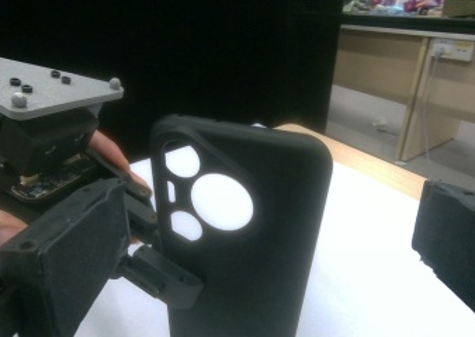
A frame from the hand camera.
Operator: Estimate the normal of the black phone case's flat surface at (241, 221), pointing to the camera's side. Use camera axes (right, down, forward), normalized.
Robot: [-0.31, 0.43, -0.85]
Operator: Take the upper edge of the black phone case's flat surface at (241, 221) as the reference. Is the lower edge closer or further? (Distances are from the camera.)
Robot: further
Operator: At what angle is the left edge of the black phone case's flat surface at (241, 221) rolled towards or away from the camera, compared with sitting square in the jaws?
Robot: away by 17°
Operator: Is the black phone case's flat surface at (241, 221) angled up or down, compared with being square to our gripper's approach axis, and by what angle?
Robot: down by 9°
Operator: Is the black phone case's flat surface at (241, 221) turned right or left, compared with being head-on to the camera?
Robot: left
